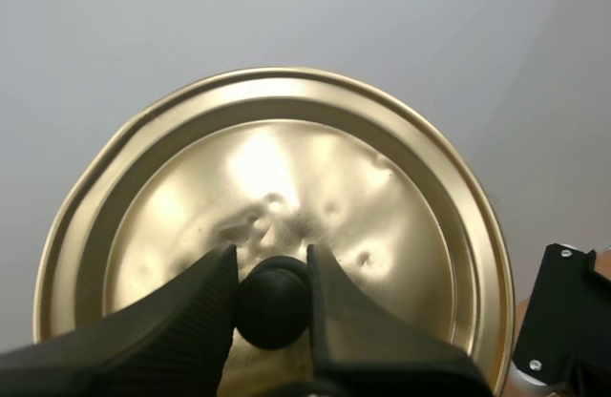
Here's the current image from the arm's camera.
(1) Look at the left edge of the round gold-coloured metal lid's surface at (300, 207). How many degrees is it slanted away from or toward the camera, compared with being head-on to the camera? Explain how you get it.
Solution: Normal (right, down, forward): x=-0.05, y=-0.05, z=-1.00
Result: away by 4°
